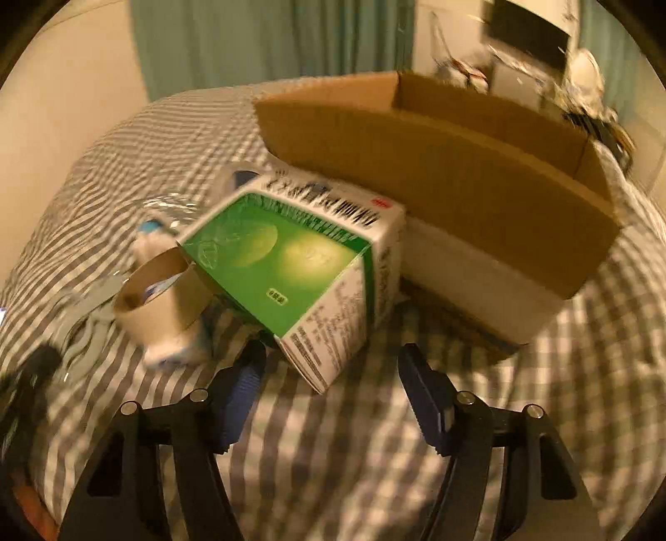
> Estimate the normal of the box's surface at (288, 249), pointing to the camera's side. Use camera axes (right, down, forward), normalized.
[-0.08, -0.60, -0.79]
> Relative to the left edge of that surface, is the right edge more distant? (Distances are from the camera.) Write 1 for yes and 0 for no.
0
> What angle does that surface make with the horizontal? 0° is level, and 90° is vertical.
4°
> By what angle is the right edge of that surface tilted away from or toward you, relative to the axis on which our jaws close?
5° toward
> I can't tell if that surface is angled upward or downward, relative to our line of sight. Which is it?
Up
